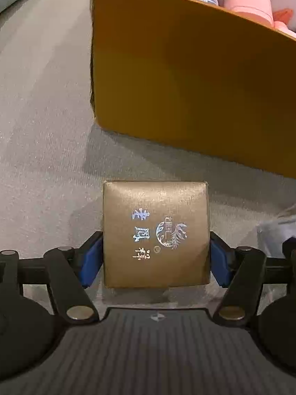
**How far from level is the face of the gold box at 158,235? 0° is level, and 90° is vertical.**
11°

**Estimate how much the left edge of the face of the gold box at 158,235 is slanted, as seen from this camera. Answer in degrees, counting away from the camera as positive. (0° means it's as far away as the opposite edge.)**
-4

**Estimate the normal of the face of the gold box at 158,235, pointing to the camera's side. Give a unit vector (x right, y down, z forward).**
(0.03, -0.08, -1.00)

